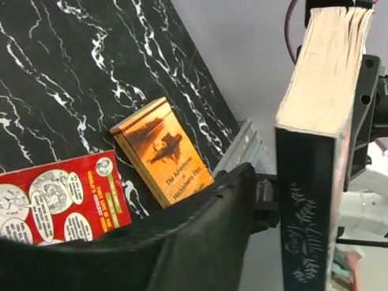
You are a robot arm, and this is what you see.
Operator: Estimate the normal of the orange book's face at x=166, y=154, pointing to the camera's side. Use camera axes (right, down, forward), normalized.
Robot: x=0.77, y=-0.22, z=-0.60
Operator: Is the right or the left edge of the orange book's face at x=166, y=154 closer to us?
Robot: Left.
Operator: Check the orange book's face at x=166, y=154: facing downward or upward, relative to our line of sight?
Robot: Up.
